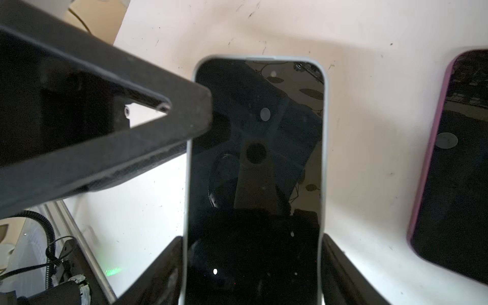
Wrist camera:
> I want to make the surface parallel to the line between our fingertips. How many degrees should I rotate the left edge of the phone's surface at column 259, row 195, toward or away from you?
Turn it toward me by 2°
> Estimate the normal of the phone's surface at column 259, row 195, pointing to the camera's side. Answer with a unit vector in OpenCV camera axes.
[-0.05, -0.06, -1.00]
